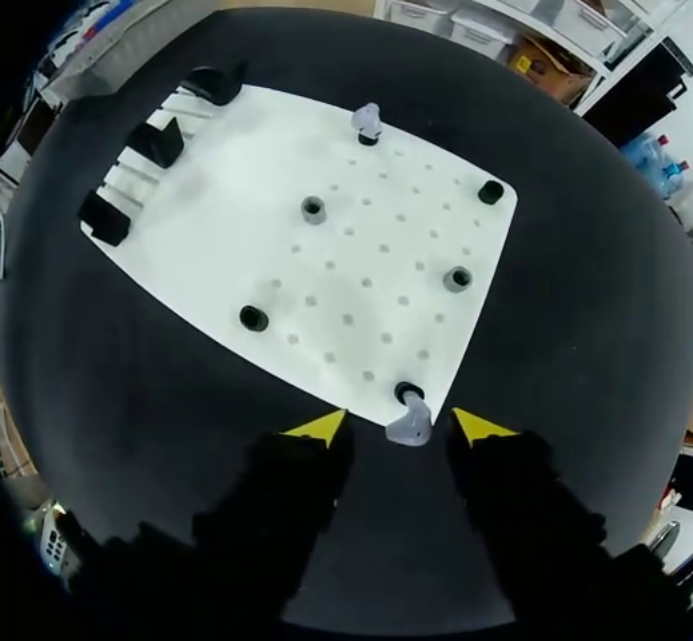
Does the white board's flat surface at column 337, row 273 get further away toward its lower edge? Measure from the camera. No.
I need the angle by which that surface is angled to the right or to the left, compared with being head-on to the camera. 3° left.
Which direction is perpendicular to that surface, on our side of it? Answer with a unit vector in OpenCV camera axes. [-0.02, -0.09, -1.00]
